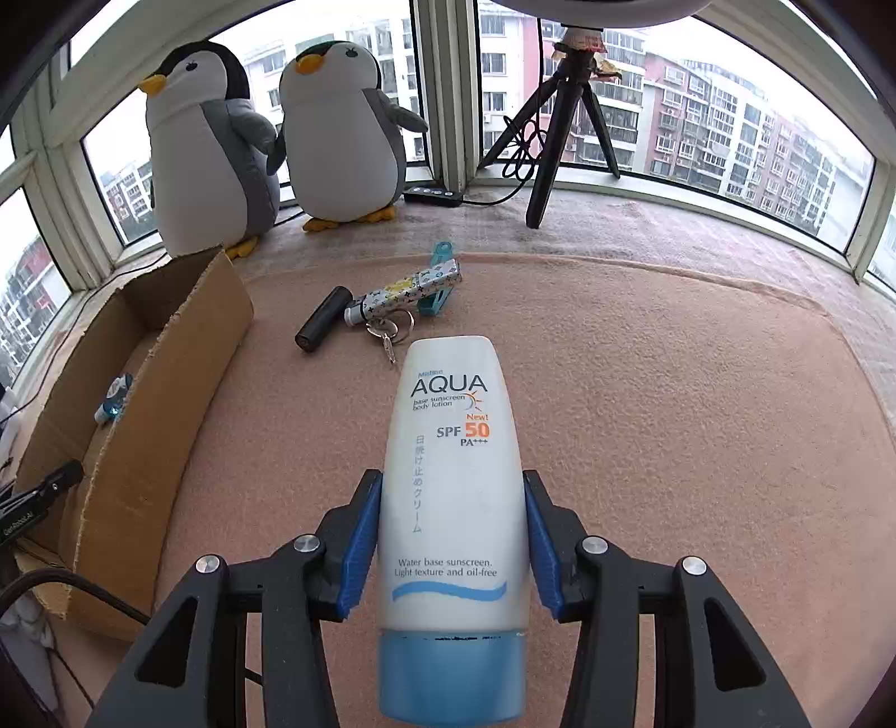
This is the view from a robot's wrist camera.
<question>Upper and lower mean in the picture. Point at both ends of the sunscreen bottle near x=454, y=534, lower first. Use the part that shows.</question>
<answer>x=449, y=726 and x=457, y=336</answer>
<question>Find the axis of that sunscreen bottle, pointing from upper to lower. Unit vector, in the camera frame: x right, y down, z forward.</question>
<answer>(-0.03, 0.78, -0.62)</answer>
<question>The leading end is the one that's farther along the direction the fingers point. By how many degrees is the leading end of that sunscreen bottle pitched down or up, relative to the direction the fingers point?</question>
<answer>Up by 41 degrees</answer>
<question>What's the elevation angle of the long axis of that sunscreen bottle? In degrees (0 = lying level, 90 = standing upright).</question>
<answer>2 degrees</answer>
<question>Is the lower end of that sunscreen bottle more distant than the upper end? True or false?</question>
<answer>False</answer>
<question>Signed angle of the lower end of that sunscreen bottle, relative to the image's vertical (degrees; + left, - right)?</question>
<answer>1</answer>
